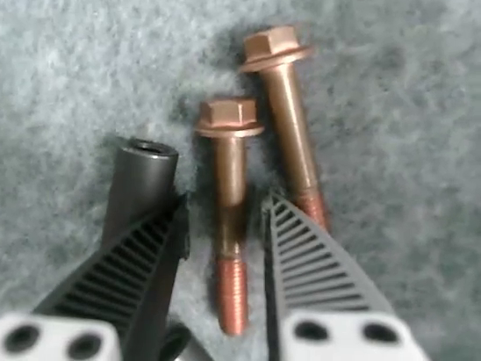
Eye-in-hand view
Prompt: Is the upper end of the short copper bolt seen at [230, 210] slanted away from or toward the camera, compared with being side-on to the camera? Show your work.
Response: Ends: upper [228, 97]; lower [231, 334]
Axis, lower to upper (right, down, forward): x=0.00, y=-0.96, z=-0.29
Result: toward

